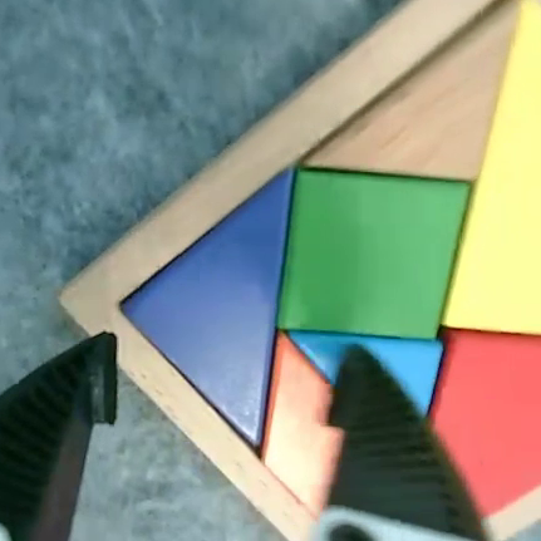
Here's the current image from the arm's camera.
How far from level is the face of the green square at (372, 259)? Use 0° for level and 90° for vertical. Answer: 1 degree.
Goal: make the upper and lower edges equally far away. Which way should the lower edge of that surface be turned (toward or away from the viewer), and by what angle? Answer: Turn it toward the viewer by 18 degrees.
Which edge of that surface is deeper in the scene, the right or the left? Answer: Right.
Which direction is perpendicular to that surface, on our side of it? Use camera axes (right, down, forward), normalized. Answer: x=0.16, y=0.31, z=-0.94
